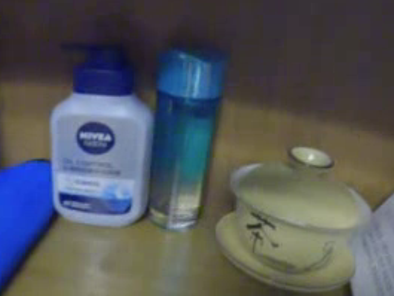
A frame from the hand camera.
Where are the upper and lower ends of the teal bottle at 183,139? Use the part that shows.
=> 192,51 and 172,228
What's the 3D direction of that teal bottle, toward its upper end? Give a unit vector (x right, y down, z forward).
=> (0.11, -0.91, -0.40)
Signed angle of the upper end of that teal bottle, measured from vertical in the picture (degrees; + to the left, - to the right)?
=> -6
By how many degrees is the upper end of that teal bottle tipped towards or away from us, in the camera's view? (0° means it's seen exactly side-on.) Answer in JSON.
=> {"direction": "towards", "degrees": 24}
